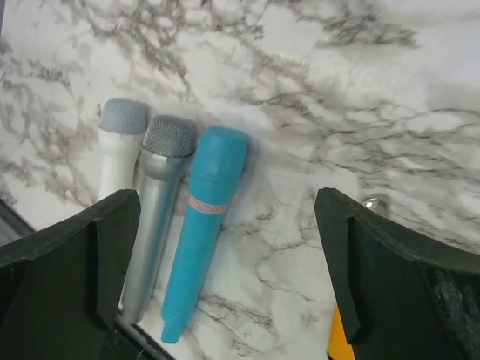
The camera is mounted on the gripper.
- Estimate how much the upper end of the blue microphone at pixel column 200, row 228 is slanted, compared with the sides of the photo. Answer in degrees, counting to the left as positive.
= -16
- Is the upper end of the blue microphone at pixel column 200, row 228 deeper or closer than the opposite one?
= Closer.
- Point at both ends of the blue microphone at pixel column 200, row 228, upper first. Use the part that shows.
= column 230, row 128 and column 167, row 342
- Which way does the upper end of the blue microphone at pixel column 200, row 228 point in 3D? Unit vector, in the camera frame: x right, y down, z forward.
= [0.28, -0.88, -0.39]
